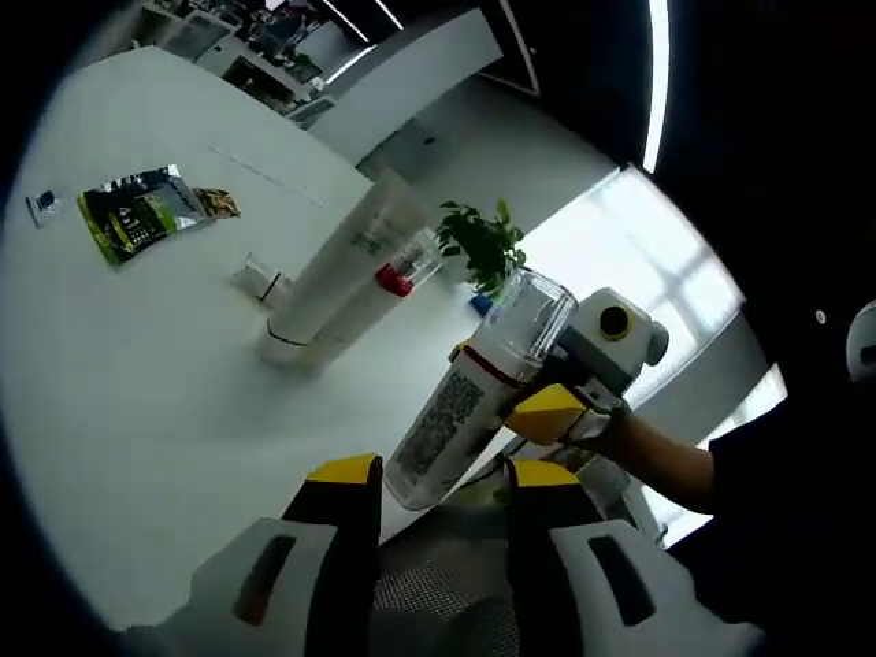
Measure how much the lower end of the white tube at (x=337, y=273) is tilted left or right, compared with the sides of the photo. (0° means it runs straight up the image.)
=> 40 deg left
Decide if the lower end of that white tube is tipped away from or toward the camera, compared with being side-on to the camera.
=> Away from the camera
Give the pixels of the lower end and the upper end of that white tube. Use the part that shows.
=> (x=271, y=363) and (x=413, y=190)
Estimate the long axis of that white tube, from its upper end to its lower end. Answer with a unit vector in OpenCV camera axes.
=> [-0.71, 0.63, 0.32]
